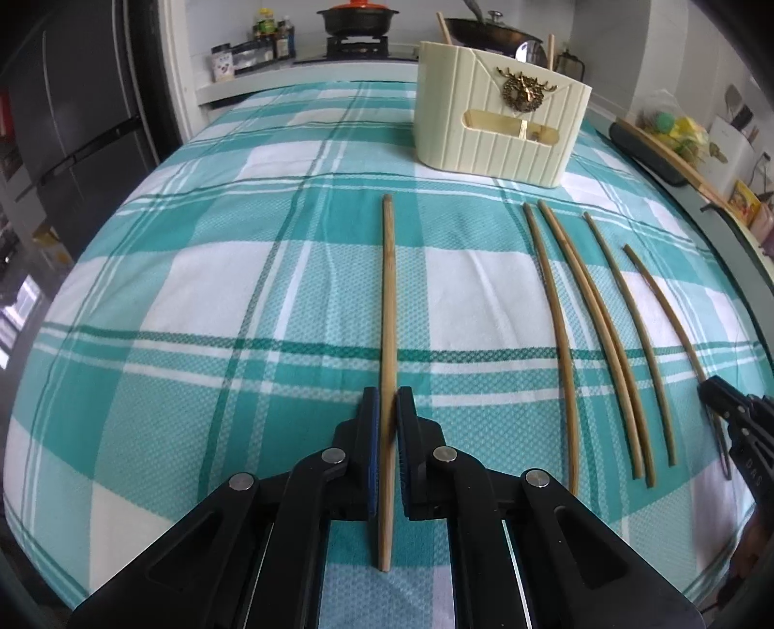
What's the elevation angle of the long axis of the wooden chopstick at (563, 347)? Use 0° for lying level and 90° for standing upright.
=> 0°
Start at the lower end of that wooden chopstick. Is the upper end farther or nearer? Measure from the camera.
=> farther
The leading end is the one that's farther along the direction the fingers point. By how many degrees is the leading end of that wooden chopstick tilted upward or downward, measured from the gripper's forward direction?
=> upward by 40°
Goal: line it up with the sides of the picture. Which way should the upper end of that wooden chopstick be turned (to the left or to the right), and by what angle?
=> turn it to the right by 9°
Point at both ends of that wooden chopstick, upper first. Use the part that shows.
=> (524, 203) and (573, 495)
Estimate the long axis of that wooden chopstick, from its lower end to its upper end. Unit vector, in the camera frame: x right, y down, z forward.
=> [0.16, -0.79, 0.59]
